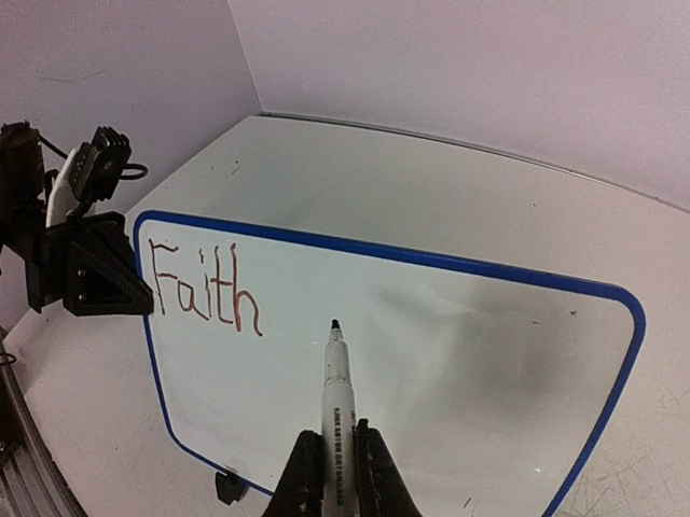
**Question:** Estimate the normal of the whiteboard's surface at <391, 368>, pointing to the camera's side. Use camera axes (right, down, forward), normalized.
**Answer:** x=-0.39, y=0.25, z=-0.89

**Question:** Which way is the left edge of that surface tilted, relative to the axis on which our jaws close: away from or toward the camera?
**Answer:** away

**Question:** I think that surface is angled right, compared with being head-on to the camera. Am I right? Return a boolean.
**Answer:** false

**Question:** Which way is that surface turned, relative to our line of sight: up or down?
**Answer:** down

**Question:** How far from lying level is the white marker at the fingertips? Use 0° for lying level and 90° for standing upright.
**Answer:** 24 deg

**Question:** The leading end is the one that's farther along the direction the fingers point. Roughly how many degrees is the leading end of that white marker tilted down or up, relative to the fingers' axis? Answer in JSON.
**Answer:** {"direction": "down", "degrees": 4}

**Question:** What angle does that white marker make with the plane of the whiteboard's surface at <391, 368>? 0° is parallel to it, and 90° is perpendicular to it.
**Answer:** 65 deg

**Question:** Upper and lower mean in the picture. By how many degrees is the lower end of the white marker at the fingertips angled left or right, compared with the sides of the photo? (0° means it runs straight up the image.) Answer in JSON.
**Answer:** {"direction": "right", "degrees": 1}

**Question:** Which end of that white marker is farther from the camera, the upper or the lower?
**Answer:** upper

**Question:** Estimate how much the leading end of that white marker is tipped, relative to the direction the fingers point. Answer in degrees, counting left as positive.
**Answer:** 0

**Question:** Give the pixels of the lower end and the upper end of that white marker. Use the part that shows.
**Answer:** <341, 516> and <337, 320>

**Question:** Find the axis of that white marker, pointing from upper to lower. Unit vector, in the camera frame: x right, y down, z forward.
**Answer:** x=0.03, y=0.38, z=-0.93

